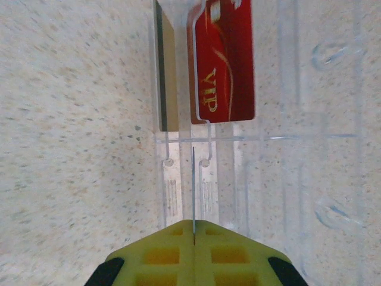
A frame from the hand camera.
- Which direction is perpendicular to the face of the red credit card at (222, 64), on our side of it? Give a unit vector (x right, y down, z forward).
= x=-0.70, y=0.07, z=-0.72
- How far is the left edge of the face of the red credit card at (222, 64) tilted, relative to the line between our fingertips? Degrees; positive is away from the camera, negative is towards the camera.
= 43
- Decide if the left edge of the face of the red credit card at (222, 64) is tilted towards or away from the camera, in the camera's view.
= away from the camera
